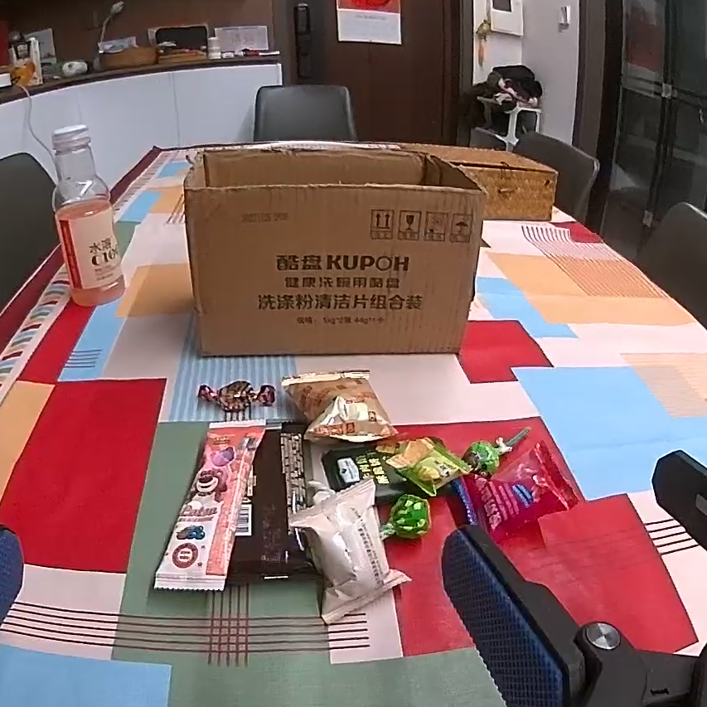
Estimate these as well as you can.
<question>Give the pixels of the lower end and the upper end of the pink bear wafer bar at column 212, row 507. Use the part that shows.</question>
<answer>column 187, row 599 and column 238, row 415</answer>
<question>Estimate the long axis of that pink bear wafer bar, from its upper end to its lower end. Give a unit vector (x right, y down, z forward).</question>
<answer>(0.00, 0.57, -0.82)</answer>
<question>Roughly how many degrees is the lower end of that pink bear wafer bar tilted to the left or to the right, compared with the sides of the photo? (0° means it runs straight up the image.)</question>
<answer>16 deg to the left.</answer>
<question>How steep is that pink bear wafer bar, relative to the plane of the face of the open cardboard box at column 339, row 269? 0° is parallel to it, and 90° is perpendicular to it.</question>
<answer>82 deg.</answer>
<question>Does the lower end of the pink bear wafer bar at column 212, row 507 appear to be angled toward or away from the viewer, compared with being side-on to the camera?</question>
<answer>Toward the viewer.</answer>
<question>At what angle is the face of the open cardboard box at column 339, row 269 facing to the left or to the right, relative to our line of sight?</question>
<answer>7 deg to the right.</answer>
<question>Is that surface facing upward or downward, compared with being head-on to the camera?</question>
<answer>Downward.</answer>
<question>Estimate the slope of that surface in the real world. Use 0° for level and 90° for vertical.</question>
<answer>88 deg.</answer>
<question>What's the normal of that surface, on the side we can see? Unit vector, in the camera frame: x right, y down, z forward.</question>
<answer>(0.13, 0.57, -0.81)</answer>
